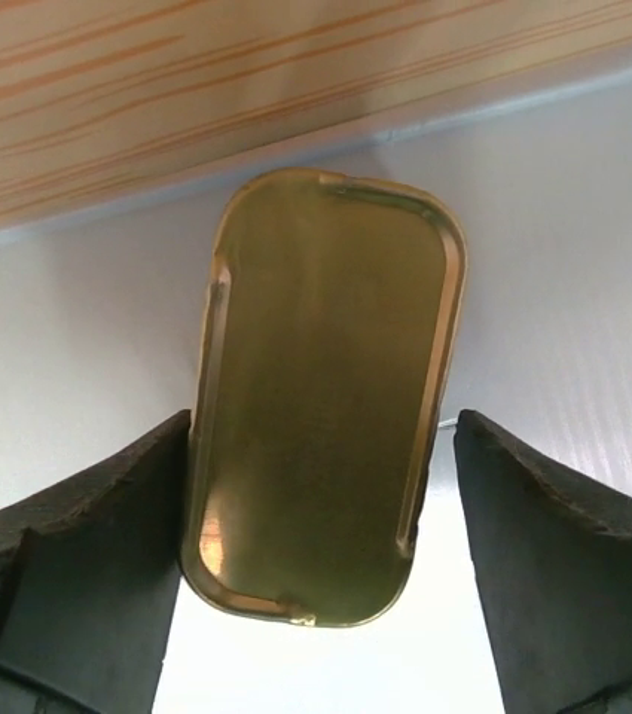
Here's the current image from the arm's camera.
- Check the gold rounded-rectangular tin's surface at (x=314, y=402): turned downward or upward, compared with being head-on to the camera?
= down
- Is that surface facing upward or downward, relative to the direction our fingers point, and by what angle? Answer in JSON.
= {"direction": "up", "degrees": 44}
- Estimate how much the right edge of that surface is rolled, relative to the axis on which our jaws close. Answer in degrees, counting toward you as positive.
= 1
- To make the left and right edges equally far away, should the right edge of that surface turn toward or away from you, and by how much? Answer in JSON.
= {"turn": "away", "degrees": 2}
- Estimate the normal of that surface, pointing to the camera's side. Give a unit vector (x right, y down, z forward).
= [-0.04, 0.13, -0.99]
